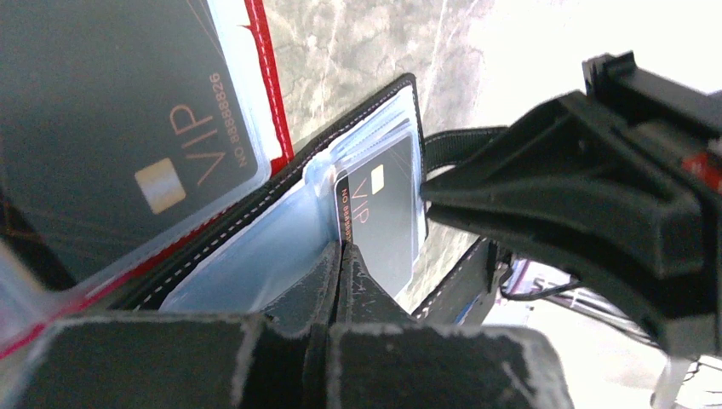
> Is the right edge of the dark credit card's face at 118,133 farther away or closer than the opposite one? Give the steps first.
Normal (right, down, forward): [0.80, 0.26, -0.54]
Result: Farther away
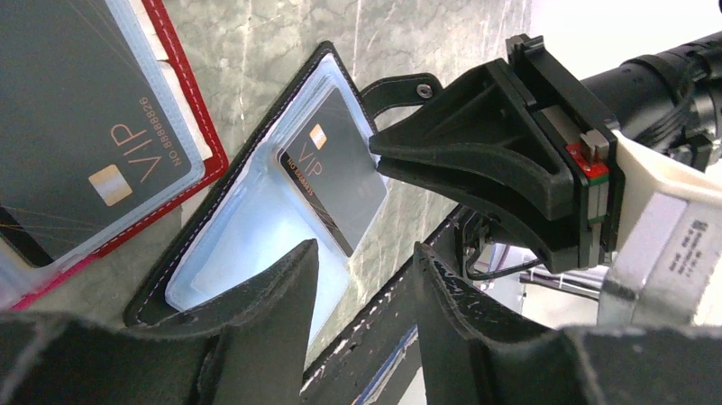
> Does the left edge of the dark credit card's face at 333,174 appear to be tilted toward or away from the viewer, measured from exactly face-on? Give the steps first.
Normal (right, down, forward): [0.83, 0.16, -0.54]
Result: Toward
